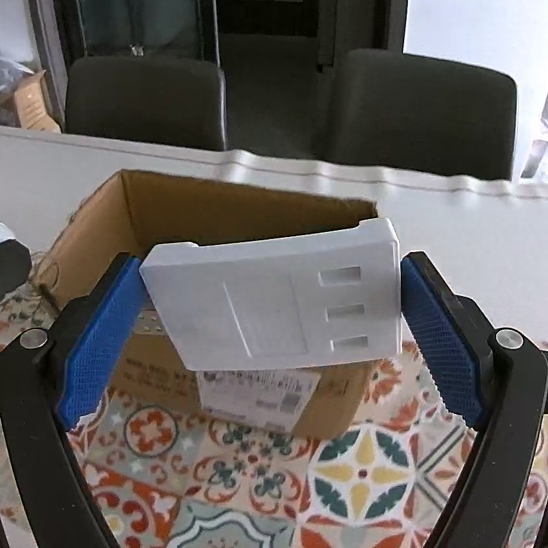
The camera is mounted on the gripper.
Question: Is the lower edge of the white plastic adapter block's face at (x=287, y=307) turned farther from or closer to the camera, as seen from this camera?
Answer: farther

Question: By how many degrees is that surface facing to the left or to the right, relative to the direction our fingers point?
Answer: left by 5 deg

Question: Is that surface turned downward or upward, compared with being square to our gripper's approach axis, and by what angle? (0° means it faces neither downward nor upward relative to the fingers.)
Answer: down by 4 deg

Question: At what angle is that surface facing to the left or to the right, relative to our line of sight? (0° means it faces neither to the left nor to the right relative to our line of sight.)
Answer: left by 3 deg

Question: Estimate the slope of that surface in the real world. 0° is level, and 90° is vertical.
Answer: 76 deg

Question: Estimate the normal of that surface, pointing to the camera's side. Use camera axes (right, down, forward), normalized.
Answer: [-0.08, 0.59, -0.80]

